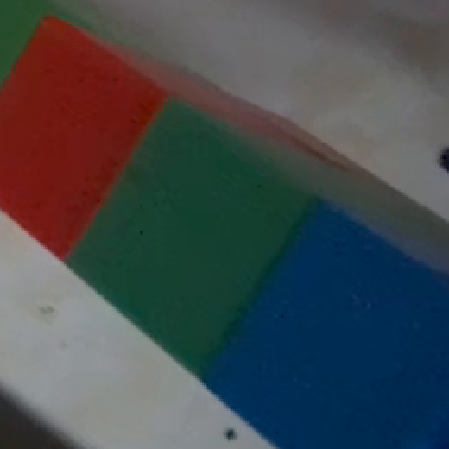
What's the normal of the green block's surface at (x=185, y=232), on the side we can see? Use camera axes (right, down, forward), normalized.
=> [-0.50, -0.04, -0.86]
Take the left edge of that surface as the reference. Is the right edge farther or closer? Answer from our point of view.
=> Closer.
